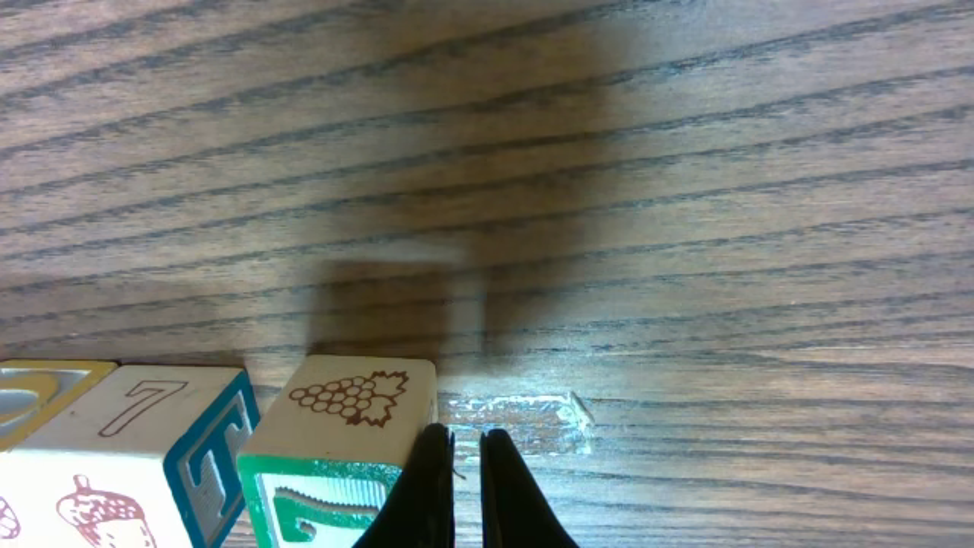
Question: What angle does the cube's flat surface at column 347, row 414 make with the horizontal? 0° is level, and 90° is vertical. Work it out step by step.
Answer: Normal (right, down, forward): x=0.01, y=-0.90, z=-0.44
Up: x=-0.07, y=0.41, z=-0.91
Result: 88 degrees

